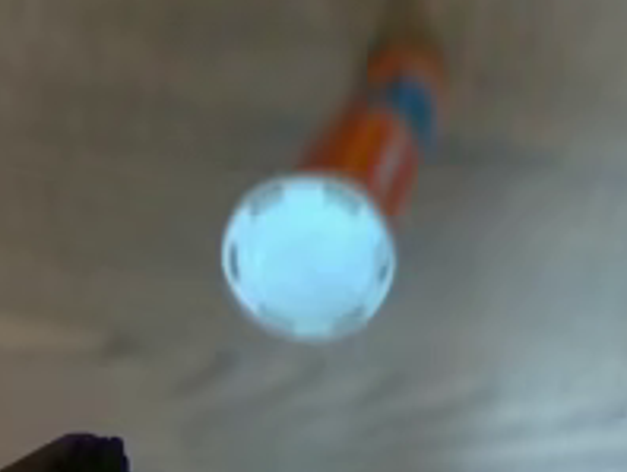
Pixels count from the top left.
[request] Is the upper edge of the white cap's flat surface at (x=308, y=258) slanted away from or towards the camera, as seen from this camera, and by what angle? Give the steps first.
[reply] Normal (right, down, forward): (-0.22, 0.39, -0.89)
Result: 25 deg towards.
